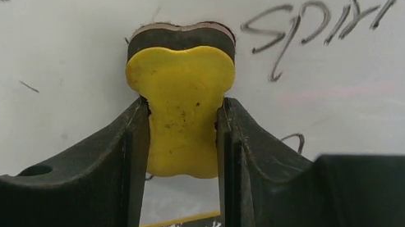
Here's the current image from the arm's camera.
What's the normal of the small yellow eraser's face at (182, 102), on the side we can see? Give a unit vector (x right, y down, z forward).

(0.01, 0.64, -0.77)

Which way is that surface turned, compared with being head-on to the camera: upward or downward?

downward

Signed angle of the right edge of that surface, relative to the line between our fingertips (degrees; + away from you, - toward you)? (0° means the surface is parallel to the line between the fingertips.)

0

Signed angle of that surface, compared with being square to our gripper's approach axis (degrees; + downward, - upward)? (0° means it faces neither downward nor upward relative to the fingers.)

-18

